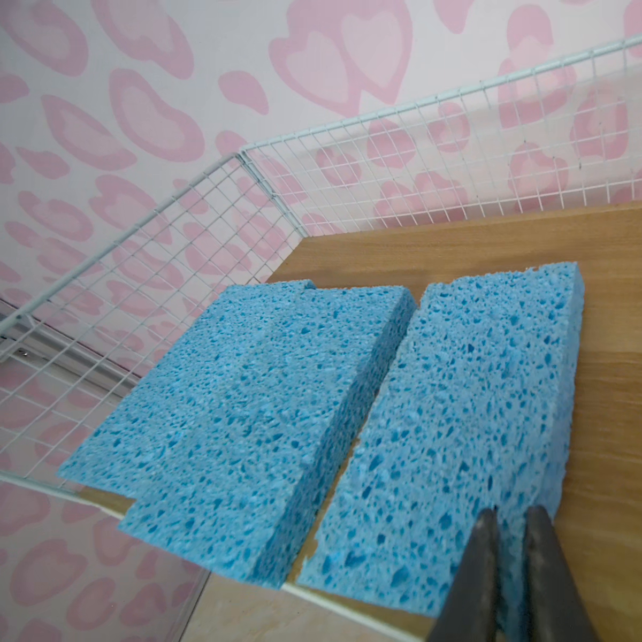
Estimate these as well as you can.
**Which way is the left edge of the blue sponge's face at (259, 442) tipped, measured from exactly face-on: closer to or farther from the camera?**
Farther from the camera.

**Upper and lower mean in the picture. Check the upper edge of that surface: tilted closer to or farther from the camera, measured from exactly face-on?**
Farther from the camera.

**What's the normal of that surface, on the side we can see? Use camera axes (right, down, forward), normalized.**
[-0.57, -0.64, -0.51]

